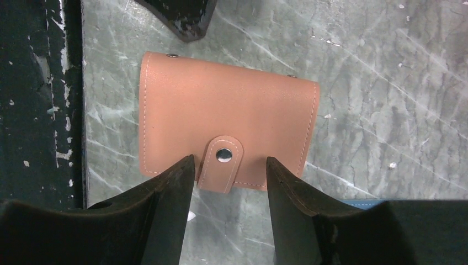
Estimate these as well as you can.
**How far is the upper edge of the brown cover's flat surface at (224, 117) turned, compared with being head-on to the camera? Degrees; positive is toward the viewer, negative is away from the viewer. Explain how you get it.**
Normal (right, down, forward): x=-0.01, y=0.29, z=-0.96
Result: 14

